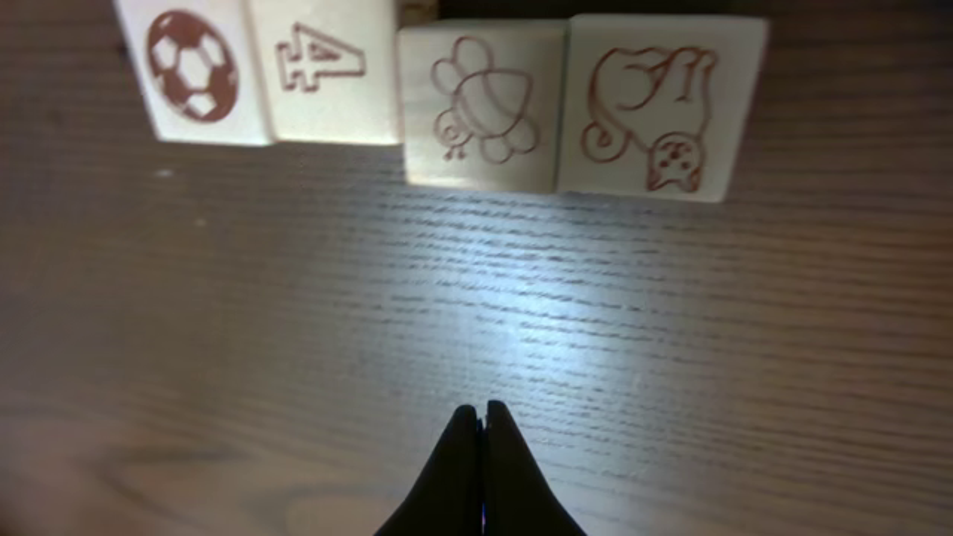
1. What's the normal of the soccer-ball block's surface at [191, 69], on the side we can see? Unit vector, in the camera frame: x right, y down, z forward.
x=-0.23, y=0.45, z=-0.86
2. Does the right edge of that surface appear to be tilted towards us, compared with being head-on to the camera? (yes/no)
yes
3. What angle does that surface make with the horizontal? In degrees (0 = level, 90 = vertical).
1°
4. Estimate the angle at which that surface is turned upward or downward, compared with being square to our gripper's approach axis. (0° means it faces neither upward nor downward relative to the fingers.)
3° down
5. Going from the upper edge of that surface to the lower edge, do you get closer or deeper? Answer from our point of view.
deeper
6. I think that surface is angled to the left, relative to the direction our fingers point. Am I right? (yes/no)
yes
